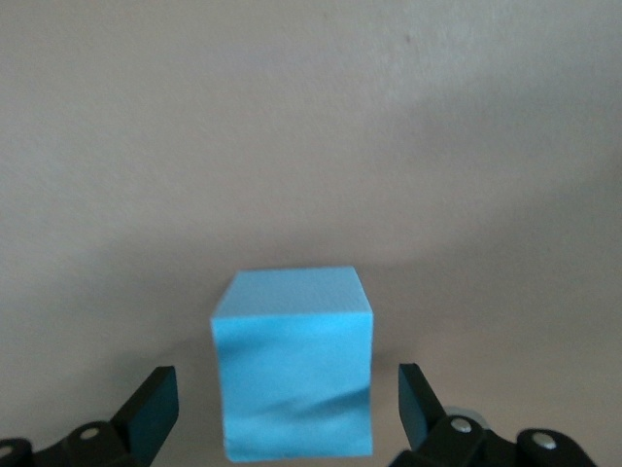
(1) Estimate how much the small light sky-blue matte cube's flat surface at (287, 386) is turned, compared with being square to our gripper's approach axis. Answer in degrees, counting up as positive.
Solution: -2
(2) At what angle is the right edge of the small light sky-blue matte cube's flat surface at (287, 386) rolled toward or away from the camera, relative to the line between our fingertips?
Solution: 0°.
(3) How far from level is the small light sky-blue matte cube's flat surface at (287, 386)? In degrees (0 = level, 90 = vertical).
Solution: 2°.
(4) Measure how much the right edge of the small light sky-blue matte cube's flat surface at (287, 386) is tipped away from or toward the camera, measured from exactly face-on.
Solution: Toward the camera by 4°.
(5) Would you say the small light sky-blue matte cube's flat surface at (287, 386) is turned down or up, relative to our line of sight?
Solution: Down.
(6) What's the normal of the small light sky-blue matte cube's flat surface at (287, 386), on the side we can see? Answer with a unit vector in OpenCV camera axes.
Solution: (0.00, 0.15, -0.99)
